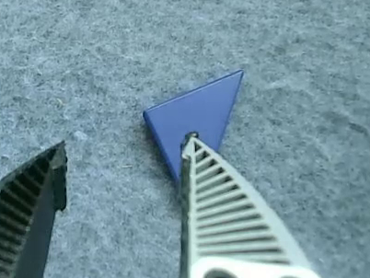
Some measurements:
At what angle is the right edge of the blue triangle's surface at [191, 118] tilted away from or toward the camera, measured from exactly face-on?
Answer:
away from the camera by 11°
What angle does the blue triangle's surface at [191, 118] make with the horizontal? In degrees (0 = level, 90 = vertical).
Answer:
3°
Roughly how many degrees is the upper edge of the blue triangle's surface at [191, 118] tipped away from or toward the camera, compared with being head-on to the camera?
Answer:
away from the camera by 15°
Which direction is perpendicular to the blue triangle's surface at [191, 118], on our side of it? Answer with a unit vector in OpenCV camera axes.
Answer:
[0.17, -0.21, -0.96]
